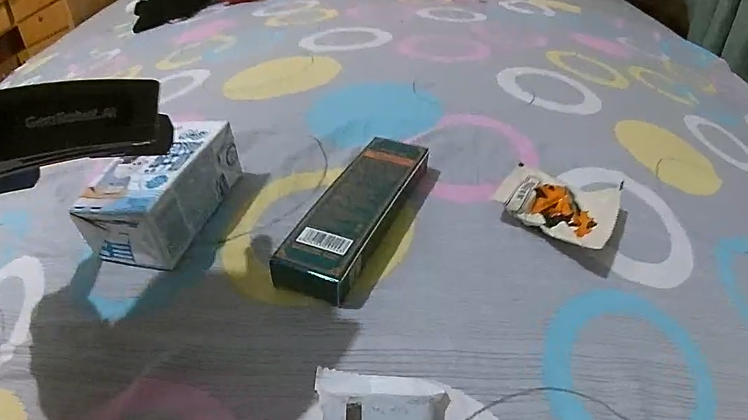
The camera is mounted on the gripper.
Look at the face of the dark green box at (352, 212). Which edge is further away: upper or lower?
upper
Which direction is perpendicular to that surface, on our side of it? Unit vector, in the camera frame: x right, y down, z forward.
(0.02, -0.77, -0.64)
